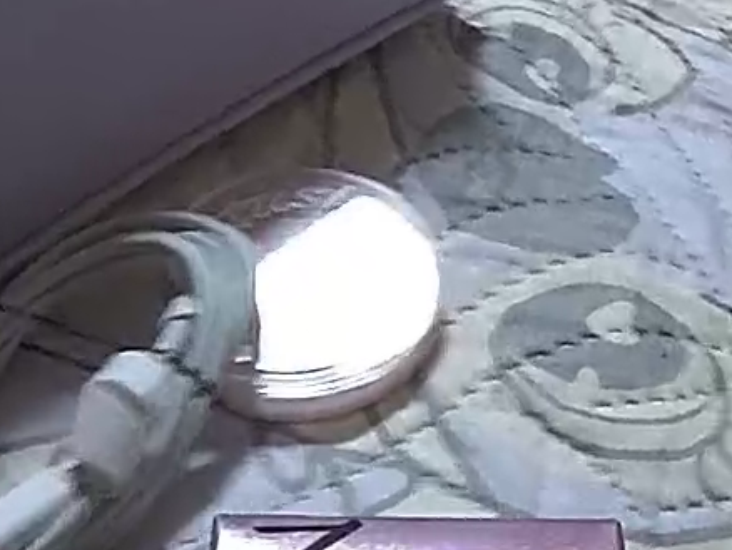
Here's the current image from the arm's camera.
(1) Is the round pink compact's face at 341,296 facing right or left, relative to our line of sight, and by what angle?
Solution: Right by 3°
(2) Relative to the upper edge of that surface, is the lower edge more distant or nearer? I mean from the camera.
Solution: Nearer
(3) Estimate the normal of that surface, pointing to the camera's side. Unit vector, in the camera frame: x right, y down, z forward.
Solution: [0.06, -0.63, -0.77]
